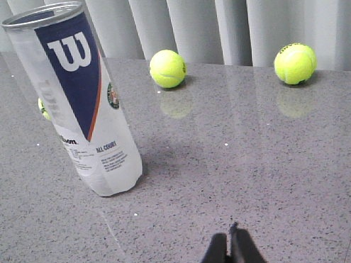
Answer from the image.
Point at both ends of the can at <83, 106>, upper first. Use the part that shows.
<37, 7> and <123, 191>
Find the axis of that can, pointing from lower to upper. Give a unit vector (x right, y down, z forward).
x=-0.22, y=-0.80, z=-0.55
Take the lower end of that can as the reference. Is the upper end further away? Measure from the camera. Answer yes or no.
No
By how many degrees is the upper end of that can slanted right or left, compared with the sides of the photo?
Left by 25 deg
